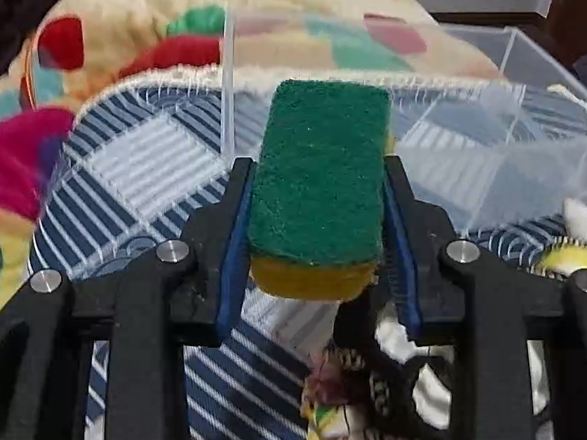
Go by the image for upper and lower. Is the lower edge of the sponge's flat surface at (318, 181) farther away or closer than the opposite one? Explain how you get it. Normal (right, down, forward): x=-0.01, y=-0.44, z=-0.90
Result: Closer.
